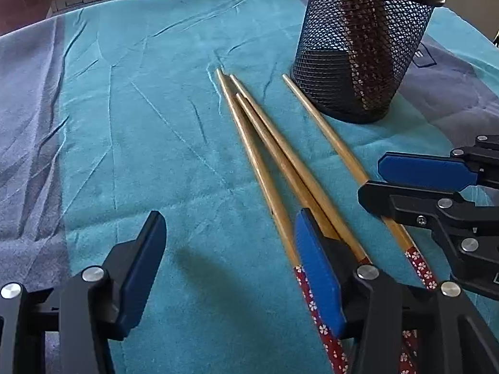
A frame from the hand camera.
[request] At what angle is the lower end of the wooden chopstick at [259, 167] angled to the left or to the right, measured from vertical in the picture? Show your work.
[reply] Ends: lower [300, 265]; upper [216, 69]
Result: 23 deg to the right
